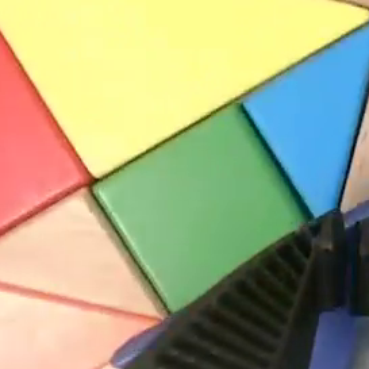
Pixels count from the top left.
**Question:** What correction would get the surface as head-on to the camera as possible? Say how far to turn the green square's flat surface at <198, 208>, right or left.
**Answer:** turn it right by 13 degrees

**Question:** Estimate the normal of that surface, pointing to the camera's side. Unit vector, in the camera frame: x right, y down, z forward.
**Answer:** x=-0.24, y=0.17, z=-0.96

